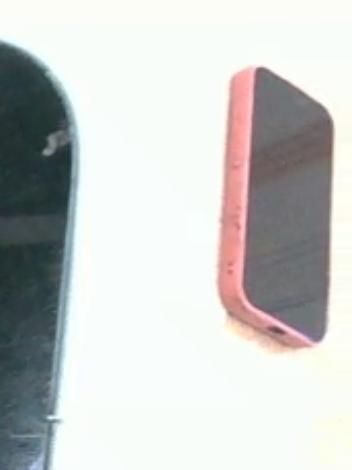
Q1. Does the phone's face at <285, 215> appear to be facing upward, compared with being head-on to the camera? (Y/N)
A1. Y

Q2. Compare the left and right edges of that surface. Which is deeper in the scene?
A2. Right.

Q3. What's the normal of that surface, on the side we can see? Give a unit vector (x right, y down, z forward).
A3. [0.80, -0.28, -0.54]

